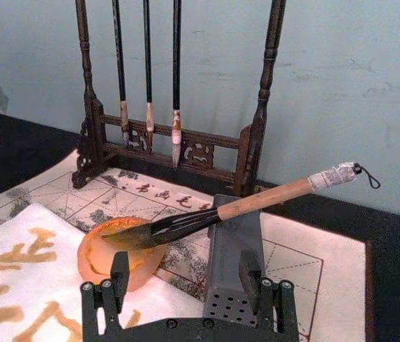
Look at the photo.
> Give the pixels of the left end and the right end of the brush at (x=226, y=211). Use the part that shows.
(x=105, y=249) and (x=362, y=167)
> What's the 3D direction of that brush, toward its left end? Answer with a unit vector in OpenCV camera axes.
(-0.88, 0.35, 0.31)
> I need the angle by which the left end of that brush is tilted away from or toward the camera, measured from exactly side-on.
20° away
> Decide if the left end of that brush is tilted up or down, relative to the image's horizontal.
down
